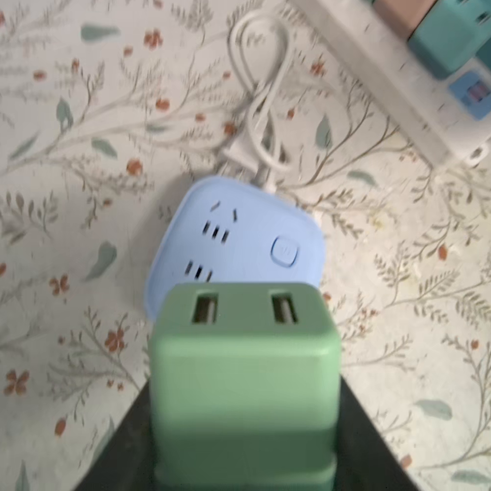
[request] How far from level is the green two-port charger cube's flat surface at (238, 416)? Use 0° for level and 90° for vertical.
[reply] 29 deg
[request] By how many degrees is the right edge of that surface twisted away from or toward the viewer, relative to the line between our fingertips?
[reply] away by 1 deg
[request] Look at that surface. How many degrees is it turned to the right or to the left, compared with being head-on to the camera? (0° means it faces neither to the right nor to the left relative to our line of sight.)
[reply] right by 1 deg
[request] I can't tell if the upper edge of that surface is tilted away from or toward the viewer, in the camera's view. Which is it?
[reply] toward
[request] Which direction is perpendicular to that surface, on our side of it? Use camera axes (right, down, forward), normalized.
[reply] x=0.03, y=0.30, z=-0.95
